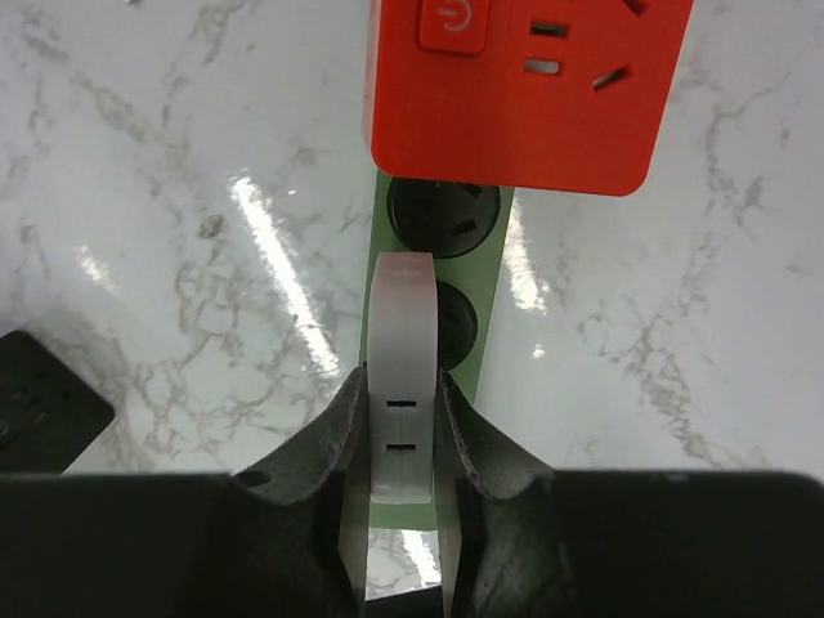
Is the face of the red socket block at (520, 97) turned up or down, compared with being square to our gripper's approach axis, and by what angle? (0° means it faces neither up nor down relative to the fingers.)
22° up
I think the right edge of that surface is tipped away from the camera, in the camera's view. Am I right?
yes
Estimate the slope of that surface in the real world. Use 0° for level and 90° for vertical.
7°
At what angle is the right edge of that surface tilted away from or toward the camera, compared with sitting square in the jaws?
3° away from the camera
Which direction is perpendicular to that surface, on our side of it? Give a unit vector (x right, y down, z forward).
[0.07, 0.46, -0.88]
